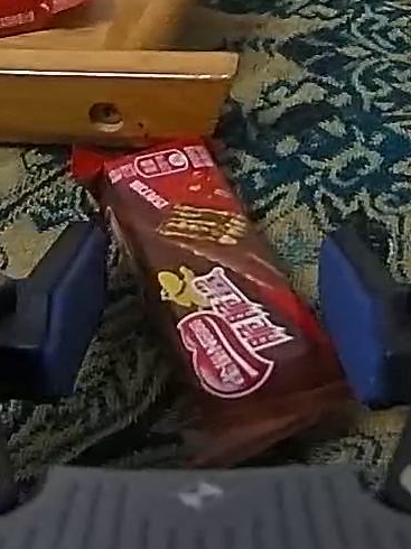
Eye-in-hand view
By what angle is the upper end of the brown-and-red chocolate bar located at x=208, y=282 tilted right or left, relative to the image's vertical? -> Left by 30°
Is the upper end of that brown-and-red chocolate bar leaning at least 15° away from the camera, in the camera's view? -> Yes
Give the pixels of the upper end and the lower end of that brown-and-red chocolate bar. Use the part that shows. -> x=121, y=125 and x=298, y=435
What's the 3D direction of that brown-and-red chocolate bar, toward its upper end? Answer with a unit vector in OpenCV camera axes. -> (-0.38, -0.69, 0.62)
